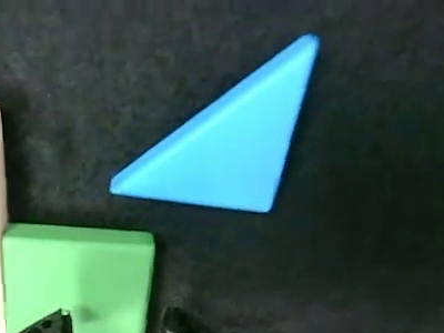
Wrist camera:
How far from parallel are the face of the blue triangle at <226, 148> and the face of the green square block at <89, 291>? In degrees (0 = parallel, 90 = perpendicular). 4°
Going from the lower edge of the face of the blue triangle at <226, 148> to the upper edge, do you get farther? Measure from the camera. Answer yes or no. no
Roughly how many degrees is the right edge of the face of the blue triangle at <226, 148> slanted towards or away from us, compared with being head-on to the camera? 5° away from us
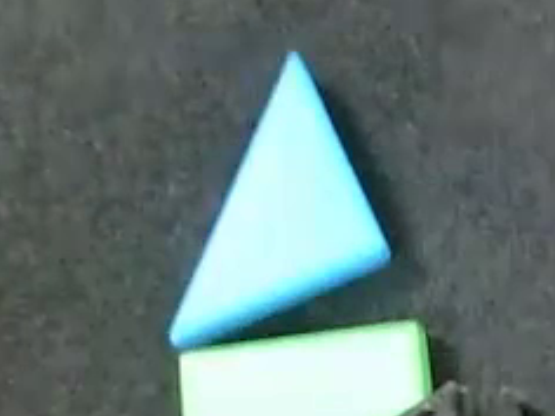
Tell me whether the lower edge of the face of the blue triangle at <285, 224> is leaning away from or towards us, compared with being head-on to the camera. towards us
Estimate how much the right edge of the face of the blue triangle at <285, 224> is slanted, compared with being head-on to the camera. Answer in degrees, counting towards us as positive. 17
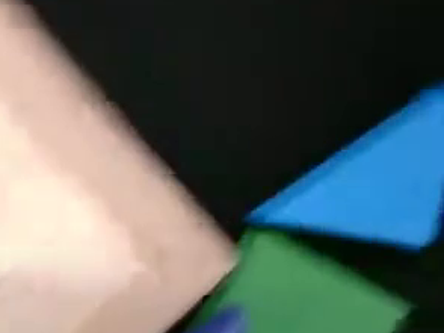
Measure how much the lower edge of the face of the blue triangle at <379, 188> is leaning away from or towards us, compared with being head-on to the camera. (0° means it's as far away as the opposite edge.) 8° away from us
